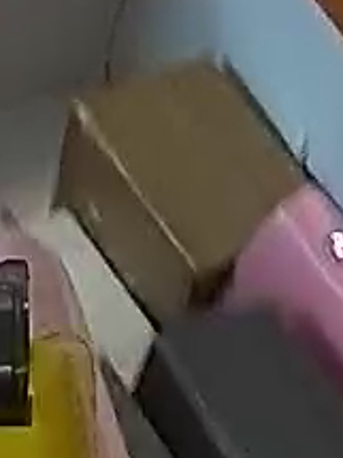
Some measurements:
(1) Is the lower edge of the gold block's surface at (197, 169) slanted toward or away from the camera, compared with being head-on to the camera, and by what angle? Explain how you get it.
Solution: Normal (right, down, forward): [0.12, -0.60, -0.79]
Result: 39° toward the camera
